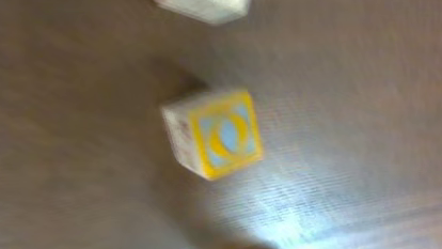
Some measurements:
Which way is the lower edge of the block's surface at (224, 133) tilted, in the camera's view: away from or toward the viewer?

Away

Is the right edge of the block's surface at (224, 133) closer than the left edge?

Nope

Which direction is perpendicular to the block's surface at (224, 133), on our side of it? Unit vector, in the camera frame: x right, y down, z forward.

(0.47, 0.11, -0.88)

